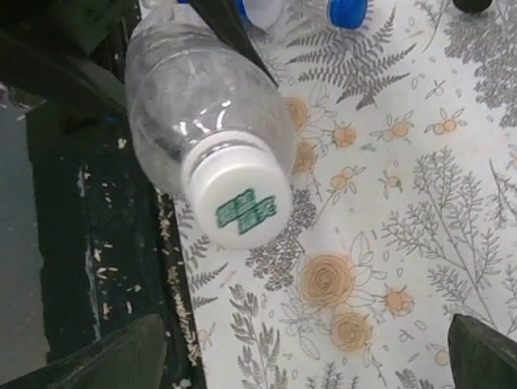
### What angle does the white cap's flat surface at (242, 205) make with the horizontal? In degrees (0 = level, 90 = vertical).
60 degrees

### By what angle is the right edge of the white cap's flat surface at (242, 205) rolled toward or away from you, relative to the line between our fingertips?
away by 16 degrees

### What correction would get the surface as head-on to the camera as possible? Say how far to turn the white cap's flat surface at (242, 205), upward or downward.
turn it up by 25 degrees

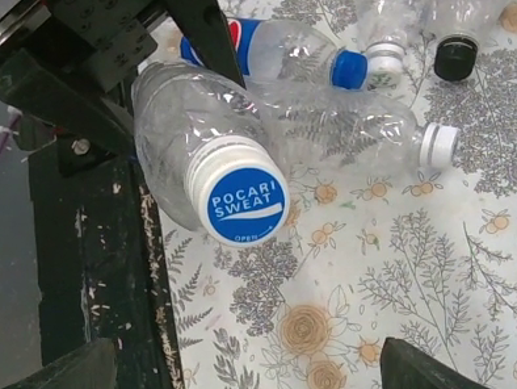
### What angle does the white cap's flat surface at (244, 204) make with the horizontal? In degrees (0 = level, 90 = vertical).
55 degrees

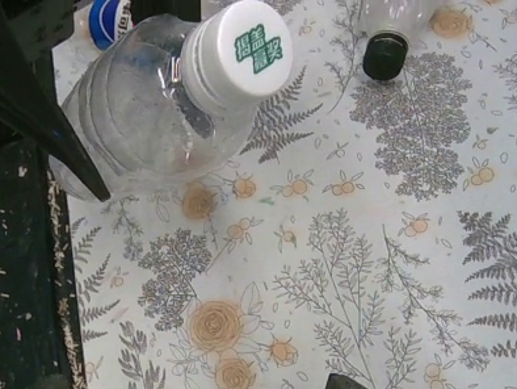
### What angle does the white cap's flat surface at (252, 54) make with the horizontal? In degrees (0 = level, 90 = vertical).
48 degrees

